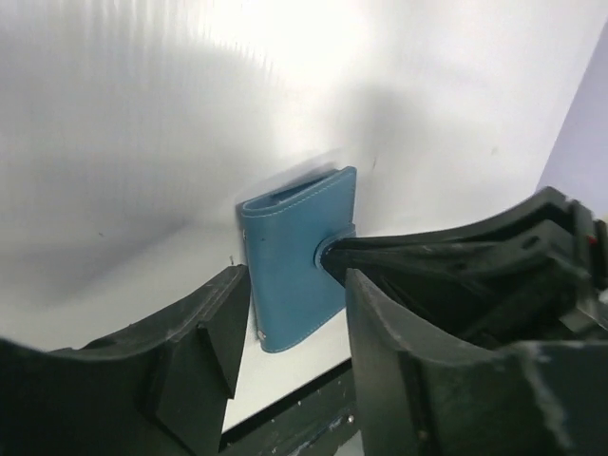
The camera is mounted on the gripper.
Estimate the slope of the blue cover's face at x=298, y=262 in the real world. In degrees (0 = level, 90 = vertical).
3°.
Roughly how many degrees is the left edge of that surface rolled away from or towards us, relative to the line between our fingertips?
41° towards.
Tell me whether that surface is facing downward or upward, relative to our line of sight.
Down.
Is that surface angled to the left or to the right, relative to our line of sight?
Right.
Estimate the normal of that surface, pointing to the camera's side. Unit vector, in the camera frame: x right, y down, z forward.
x=0.64, y=0.39, z=-0.66
